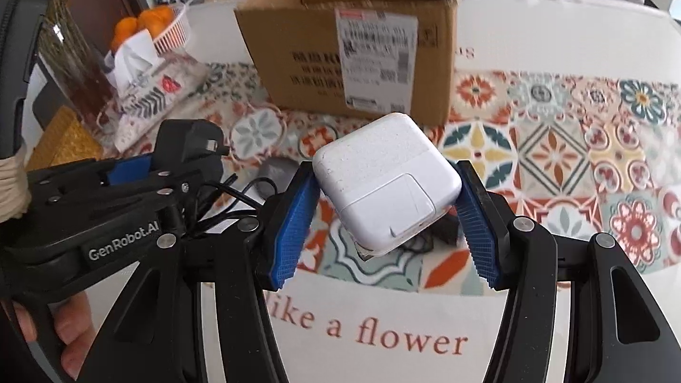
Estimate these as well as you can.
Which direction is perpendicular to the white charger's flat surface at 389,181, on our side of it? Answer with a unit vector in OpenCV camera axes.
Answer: (-0.10, -0.32, -0.94)
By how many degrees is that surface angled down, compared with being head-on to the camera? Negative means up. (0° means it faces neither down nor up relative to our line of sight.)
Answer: -21
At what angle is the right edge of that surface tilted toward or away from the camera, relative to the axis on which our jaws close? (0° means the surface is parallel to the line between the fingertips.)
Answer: Away from the camera by 2 deg
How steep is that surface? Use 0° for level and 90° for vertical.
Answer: 12 deg
